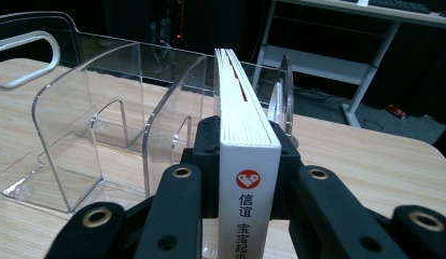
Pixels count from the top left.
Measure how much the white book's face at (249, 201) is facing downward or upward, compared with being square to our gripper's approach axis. 6 degrees downward
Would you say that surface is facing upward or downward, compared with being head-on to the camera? Downward
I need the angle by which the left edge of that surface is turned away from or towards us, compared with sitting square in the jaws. 2 degrees towards us
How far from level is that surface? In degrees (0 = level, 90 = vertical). 78 degrees
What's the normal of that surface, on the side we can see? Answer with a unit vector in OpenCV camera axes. (0.06, 0.41, -0.91)
